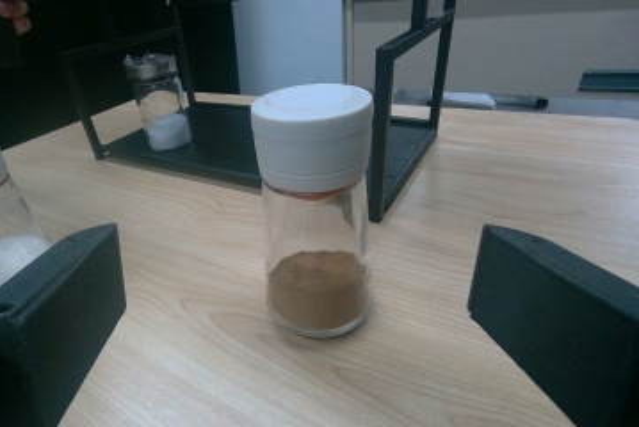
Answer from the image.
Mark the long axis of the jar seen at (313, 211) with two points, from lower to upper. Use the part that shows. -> (316, 337) and (310, 85)
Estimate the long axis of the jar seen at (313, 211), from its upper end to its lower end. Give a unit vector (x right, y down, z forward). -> [0.01, 0.85, 0.53]
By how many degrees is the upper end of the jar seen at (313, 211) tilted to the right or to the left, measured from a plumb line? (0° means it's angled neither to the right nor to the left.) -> 1 deg to the right
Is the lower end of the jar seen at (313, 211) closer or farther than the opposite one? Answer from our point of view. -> farther
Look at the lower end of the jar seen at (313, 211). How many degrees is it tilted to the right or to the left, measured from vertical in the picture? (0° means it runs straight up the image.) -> 1 deg to the right
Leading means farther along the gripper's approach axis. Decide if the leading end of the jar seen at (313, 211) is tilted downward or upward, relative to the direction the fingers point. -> downward
